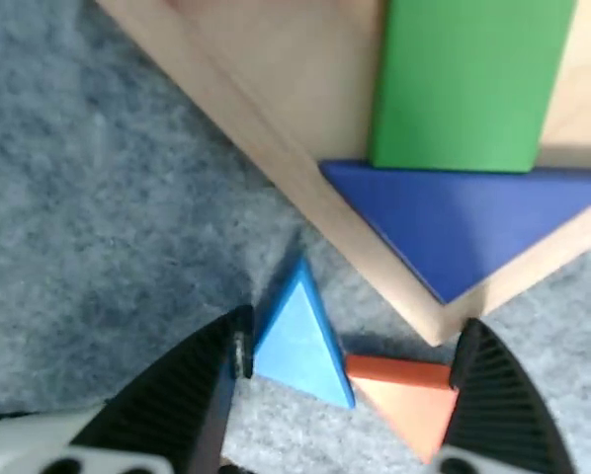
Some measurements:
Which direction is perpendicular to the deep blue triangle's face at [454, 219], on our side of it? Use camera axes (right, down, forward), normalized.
x=-0.01, y=0.43, z=-0.90
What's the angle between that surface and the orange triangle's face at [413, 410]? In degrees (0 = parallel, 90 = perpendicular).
3°.
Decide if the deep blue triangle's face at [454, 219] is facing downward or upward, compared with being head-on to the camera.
Down.
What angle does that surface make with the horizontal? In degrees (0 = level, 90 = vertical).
1°.
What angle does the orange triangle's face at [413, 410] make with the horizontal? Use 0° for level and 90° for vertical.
4°.
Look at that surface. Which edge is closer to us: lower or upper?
Upper.
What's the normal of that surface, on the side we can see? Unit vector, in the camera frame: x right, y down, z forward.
x=-0.07, y=0.43, z=-0.90
